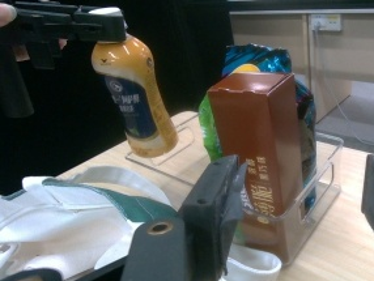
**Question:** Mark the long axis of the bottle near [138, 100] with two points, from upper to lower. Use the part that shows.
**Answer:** [114, 37] and [159, 156]

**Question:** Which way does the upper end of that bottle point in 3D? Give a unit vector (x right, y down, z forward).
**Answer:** (-0.26, -0.87, -0.42)

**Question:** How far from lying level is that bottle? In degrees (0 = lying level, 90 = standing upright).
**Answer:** 88 degrees.

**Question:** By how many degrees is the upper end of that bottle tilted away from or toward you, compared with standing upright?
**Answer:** Away by 2 degrees.

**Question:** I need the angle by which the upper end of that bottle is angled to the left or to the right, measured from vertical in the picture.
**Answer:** Left by 21 degrees.

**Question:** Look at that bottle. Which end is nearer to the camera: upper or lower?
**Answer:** Upper.

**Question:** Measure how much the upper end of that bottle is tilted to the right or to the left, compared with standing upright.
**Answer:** 0 degrees.

